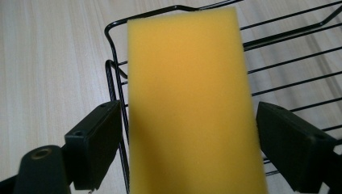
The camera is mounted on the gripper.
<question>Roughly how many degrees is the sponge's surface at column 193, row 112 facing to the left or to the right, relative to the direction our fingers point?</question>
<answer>Left by 4 deg</answer>
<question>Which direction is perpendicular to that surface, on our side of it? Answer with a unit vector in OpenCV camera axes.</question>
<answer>[-0.05, -0.20, -0.98]</answer>
